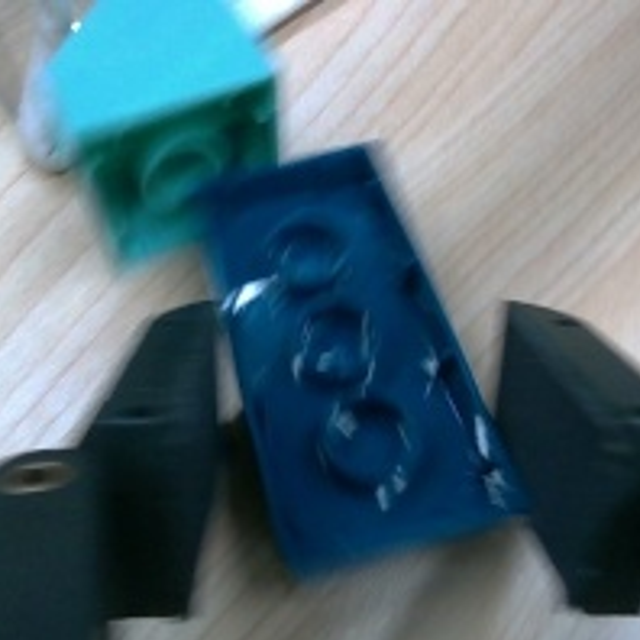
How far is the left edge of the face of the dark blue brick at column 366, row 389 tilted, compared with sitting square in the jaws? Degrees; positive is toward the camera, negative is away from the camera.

0

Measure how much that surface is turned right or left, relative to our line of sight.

4 degrees right

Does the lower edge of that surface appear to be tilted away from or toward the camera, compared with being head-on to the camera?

toward

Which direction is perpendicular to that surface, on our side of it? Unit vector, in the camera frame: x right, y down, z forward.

[0.00, -0.42, -0.91]

